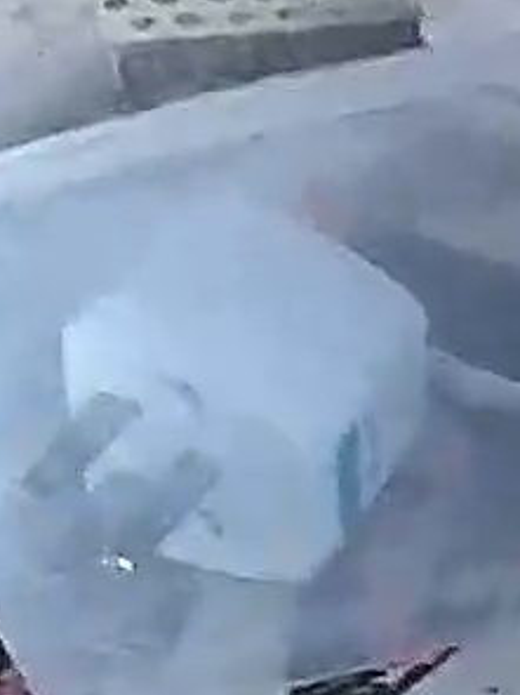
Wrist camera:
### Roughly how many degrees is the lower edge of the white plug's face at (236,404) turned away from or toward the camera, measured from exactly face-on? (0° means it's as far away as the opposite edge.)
41° away

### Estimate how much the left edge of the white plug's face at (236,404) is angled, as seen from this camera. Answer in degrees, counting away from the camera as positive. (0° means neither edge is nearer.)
-3

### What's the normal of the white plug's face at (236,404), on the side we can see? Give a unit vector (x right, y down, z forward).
x=0.04, y=0.63, z=-0.78

